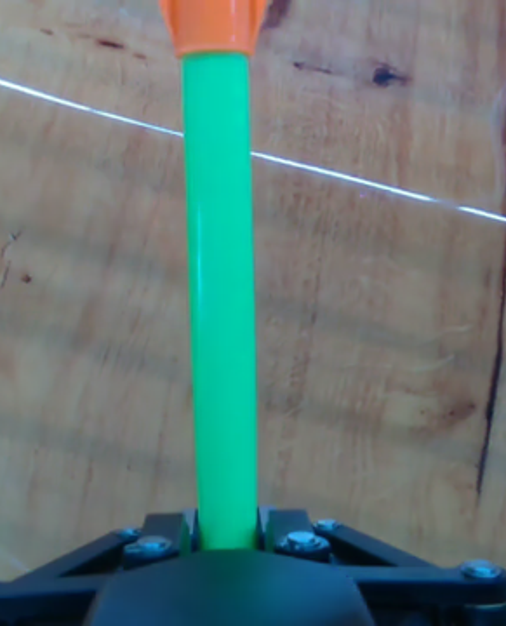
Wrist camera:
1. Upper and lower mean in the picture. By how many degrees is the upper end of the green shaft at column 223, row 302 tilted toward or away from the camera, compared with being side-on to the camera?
toward by 5 deg
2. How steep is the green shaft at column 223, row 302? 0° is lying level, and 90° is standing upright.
18 deg
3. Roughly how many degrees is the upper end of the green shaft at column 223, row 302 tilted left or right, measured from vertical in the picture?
left by 2 deg
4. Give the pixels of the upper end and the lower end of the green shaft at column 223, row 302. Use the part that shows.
column 214, row 54 and column 231, row 548
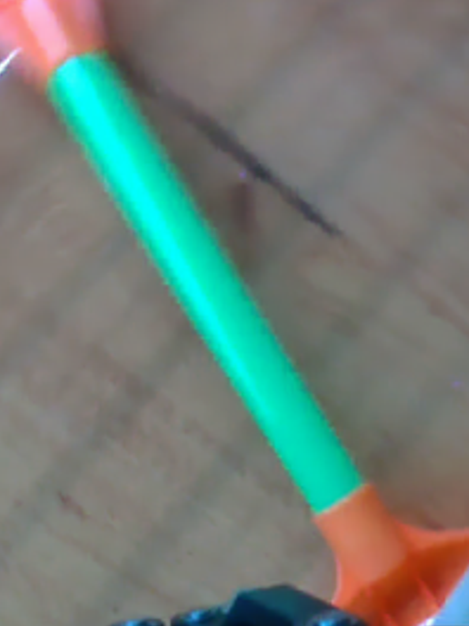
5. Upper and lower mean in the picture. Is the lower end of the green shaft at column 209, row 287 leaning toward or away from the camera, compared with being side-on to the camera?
toward
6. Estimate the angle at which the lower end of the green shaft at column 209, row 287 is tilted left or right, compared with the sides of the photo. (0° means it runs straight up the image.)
right by 32 deg
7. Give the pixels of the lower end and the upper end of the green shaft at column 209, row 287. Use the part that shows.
column 340, row 500 and column 67, row 61
